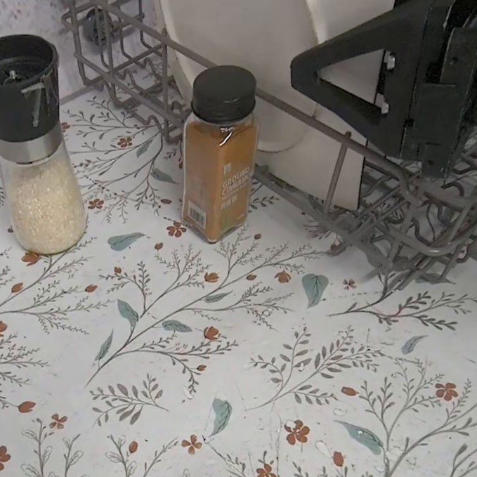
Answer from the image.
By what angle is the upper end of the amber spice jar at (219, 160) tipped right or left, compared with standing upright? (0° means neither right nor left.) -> 1 deg right
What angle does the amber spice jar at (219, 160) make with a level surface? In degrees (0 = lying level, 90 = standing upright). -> 85 deg
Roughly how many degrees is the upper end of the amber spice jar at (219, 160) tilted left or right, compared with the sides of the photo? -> 5 deg right
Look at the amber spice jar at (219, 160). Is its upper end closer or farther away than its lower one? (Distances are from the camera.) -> Closer
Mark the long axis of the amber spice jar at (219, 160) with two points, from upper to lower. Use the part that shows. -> (227, 65) and (212, 241)
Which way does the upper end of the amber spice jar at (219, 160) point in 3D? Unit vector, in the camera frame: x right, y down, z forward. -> (0.10, -0.81, -0.58)
